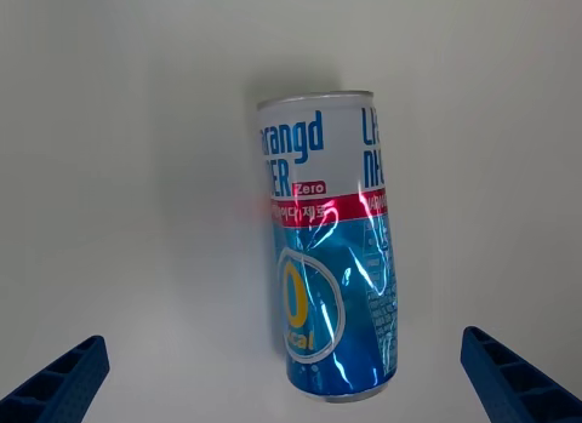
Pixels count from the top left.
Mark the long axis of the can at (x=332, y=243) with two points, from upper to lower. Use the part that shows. (x=316, y=93) and (x=349, y=399)
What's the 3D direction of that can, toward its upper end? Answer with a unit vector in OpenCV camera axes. [-0.12, -0.99, -0.12]
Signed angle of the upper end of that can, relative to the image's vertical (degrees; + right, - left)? -6
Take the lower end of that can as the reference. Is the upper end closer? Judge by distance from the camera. Yes.
